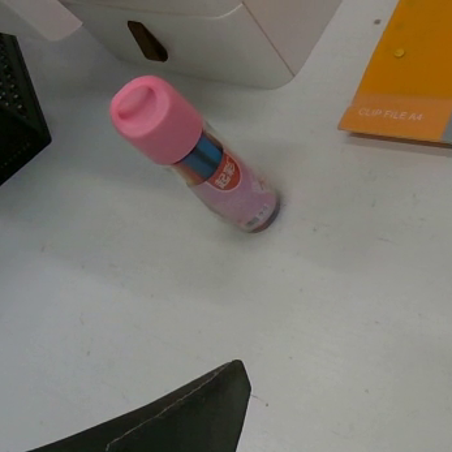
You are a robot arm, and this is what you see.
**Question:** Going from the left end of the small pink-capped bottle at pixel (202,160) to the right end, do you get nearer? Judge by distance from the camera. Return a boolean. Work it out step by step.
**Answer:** Ends: right (270,223); left (123,86)
Axis, left to right (right, down, forward): x=0.58, y=0.48, z=0.66
Result: False

